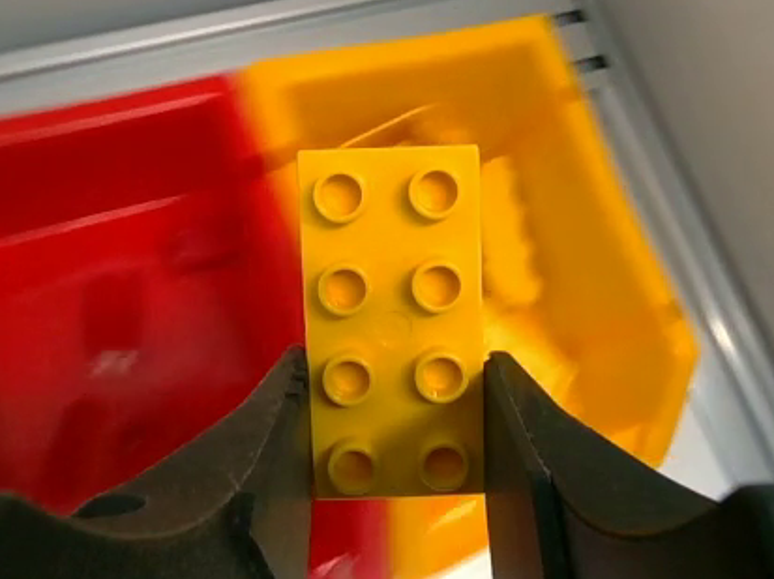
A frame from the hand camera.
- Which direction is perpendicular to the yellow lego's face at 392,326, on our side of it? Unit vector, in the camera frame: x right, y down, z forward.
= x=0.01, y=0.08, z=-1.00
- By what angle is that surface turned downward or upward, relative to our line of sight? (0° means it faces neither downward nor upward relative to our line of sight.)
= 7° down.
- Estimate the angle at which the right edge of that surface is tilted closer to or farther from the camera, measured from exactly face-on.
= 1° farther.
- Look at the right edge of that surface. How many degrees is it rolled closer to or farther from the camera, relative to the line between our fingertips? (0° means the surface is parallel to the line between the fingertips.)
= 2° farther.
